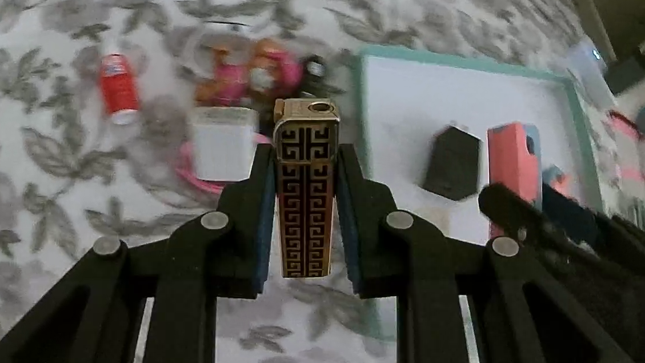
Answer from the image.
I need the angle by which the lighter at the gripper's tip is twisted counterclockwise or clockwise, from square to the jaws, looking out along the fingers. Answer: Counterclockwise by 1°.
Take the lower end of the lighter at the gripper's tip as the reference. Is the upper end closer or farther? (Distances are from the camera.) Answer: Closer.
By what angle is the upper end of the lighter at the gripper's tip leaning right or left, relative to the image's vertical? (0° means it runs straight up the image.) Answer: 0°.
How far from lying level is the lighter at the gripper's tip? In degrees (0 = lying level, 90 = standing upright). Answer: 40°.
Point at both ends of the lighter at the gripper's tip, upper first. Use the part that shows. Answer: <304, 98> and <304, 278>
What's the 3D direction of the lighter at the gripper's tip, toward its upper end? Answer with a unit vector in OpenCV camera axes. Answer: x=0.01, y=-0.87, z=-0.49
